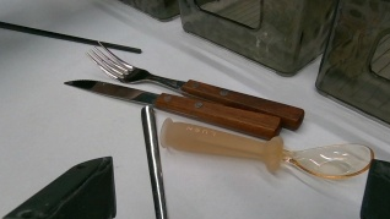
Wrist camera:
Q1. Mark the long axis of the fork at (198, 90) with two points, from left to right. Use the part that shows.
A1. (85, 62) and (303, 116)

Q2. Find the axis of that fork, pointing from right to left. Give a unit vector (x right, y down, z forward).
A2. [-0.82, -0.23, 0.53]

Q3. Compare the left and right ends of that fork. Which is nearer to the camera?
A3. right

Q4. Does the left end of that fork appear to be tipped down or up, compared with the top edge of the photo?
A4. up

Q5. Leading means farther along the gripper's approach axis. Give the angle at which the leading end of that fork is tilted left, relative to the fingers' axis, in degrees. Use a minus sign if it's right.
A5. 59

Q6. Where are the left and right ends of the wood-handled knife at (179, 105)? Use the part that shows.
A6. (66, 78) and (280, 129)

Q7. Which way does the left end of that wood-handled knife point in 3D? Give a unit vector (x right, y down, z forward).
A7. [-0.85, -0.20, 0.49]

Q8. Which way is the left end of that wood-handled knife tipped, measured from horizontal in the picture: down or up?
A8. up

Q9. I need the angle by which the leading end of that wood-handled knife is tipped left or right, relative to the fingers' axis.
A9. left by 61 degrees

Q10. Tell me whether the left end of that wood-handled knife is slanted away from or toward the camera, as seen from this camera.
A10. away

